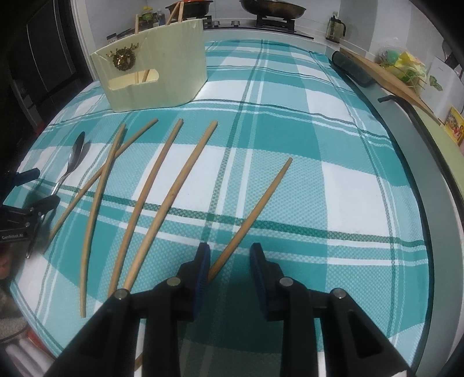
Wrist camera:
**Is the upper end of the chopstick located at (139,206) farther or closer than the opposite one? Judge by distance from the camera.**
farther

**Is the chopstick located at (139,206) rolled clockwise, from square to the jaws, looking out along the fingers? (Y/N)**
Y

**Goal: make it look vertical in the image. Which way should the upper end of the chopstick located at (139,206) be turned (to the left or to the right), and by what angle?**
turn it left by 22 degrees

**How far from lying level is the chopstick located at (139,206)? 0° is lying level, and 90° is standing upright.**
0 degrees

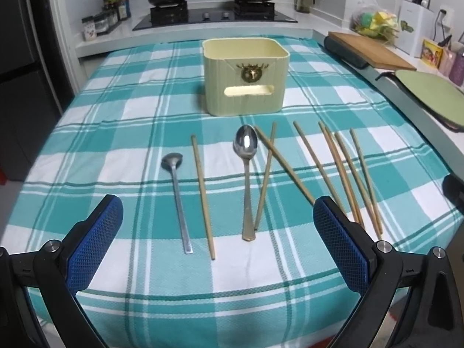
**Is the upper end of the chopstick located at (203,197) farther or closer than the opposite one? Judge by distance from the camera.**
farther

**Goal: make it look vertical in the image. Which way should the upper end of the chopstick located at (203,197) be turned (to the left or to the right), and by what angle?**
turn it right by 9 degrees

